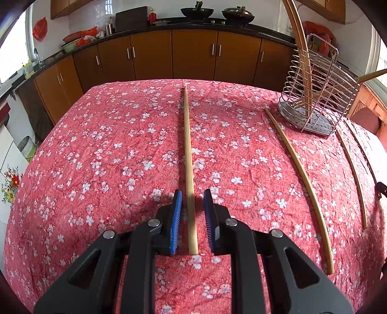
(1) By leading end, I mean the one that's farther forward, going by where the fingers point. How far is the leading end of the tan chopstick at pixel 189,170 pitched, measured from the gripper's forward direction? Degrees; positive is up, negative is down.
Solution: 36
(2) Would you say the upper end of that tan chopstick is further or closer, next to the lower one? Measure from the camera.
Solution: further
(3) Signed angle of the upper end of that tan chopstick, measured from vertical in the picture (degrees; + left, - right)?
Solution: 3
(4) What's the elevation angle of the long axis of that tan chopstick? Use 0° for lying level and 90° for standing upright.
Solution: 0 degrees
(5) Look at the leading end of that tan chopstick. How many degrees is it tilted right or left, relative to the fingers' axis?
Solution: 4 degrees left
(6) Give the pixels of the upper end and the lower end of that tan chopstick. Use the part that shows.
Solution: 185,85 and 193,255
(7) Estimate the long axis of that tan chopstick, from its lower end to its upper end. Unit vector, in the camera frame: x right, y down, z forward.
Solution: x=-0.06, y=-0.78, z=0.63
